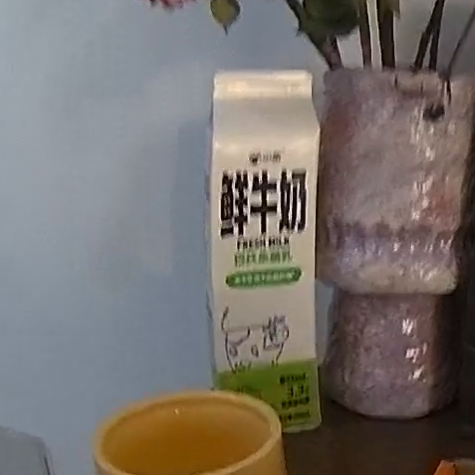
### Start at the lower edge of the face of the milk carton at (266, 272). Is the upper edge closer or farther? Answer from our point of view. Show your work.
Normal (right, down, forward): x=0.12, y=0.16, z=-0.98
Result: Closer.

